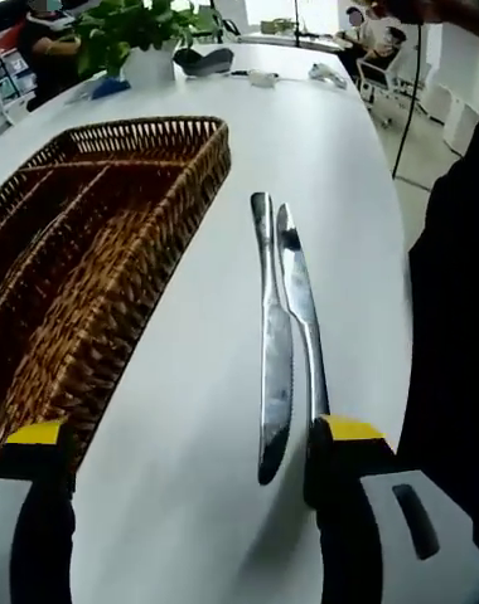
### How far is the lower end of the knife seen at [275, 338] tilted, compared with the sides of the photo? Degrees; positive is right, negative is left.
2

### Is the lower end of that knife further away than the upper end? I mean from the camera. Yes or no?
no

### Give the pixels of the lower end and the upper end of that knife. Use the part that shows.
[271, 484] and [260, 192]

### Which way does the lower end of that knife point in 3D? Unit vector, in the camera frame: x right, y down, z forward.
[0.00, 0.87, -0.49]

